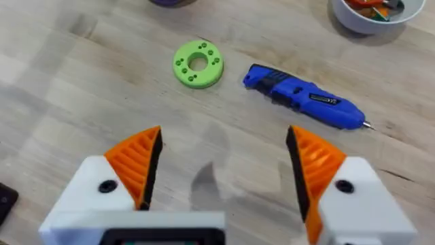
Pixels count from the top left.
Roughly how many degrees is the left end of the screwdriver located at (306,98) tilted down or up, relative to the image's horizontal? Up by 25 deg
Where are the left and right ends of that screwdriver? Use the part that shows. (247,71) and (373,129)
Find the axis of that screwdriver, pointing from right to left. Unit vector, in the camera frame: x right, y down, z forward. x=-0.88, y=-0.45, z=0.18
